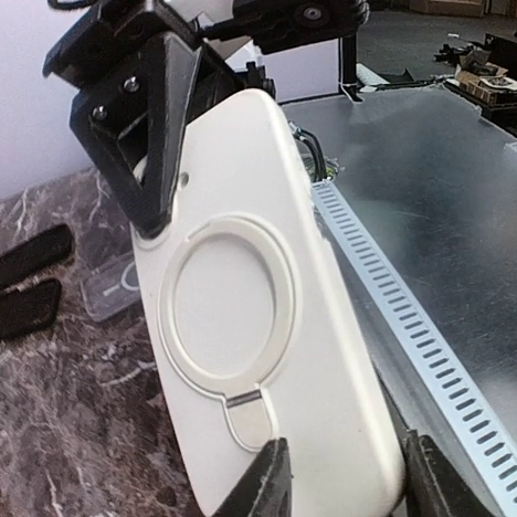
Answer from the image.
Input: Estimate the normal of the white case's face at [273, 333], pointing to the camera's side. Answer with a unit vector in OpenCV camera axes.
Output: (-0.56, -0.18, -0.81)
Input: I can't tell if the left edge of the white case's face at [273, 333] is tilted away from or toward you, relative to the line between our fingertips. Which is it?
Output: Away
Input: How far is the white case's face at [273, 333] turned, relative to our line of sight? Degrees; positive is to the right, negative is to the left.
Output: -32
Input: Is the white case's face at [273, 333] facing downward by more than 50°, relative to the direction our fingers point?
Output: No
